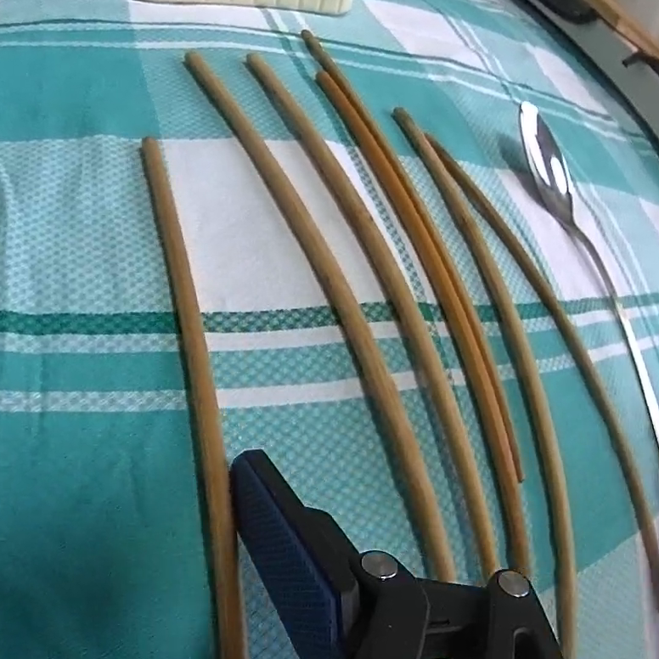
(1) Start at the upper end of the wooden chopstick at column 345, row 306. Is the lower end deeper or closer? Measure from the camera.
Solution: closer
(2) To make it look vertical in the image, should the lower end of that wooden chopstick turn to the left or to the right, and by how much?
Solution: turn it 26° left
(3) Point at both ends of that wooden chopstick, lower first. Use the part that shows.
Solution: column 445, row 584 and column 188, row 53
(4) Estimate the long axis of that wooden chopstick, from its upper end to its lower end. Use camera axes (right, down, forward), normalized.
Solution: x=0.41, y=0.84, z=-0.36
